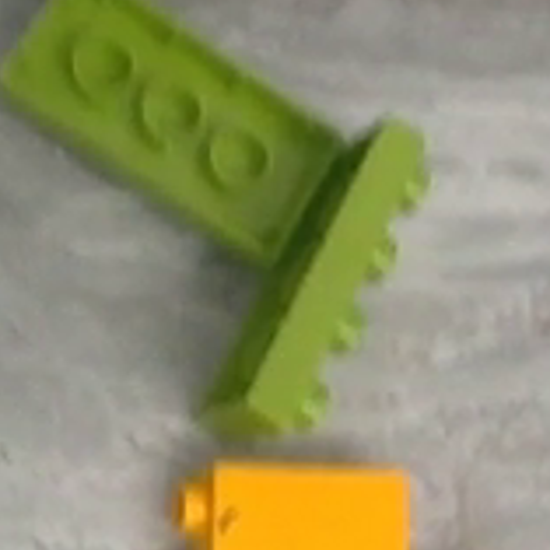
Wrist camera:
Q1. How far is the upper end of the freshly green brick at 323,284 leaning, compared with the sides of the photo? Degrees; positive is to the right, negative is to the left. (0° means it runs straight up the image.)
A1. 28

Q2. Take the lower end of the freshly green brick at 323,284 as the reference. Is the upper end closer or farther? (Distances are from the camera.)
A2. Farther.

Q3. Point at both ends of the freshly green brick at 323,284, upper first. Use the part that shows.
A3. 407,125 and 237,444

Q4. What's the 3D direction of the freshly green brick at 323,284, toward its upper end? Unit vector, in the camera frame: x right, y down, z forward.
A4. [0.46, -0.84, 0.28]

